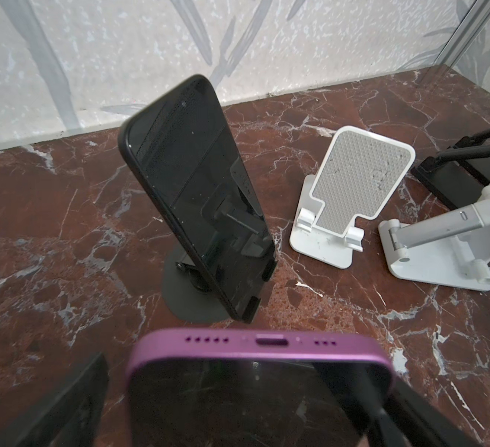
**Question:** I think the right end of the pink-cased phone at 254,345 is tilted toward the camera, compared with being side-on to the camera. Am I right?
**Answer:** No.

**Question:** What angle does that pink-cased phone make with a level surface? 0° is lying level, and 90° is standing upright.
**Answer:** 0°.

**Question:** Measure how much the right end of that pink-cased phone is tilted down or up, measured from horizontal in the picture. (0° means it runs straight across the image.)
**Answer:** 2° down.

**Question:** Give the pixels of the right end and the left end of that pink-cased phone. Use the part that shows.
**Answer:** 389,349 and 130,341

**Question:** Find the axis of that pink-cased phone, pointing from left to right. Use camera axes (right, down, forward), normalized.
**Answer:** [0.99, 0.07, 0.14]

